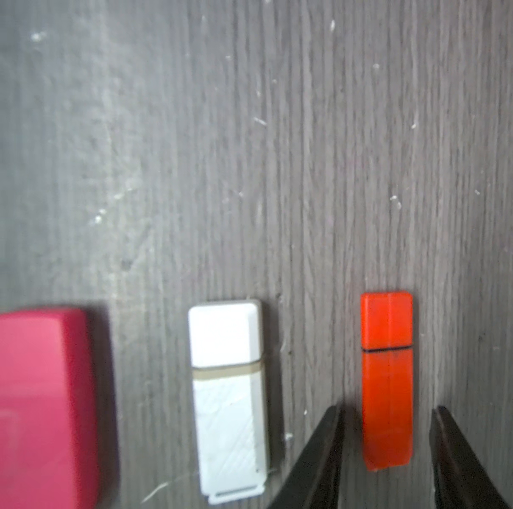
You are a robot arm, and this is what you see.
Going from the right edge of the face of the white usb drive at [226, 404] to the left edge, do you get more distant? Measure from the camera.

yes

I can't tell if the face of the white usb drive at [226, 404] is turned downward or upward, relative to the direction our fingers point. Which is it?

up

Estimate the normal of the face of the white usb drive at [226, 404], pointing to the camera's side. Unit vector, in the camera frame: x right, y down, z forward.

[-0.16, 0.03, -0.99]

